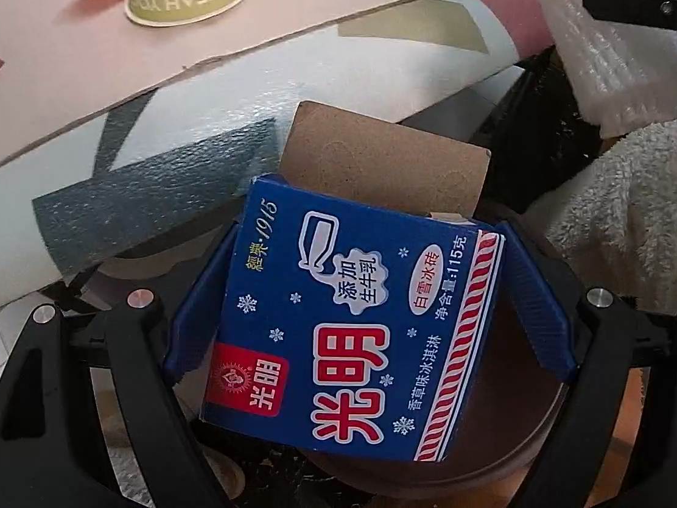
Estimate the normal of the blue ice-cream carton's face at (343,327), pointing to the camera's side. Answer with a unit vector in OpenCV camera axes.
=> [0.07, 0.09, -0.99]
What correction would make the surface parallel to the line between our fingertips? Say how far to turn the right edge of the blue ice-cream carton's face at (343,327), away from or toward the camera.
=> turn it toward the camera by 8 deg
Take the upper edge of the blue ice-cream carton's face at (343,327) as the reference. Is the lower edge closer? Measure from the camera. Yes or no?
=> no
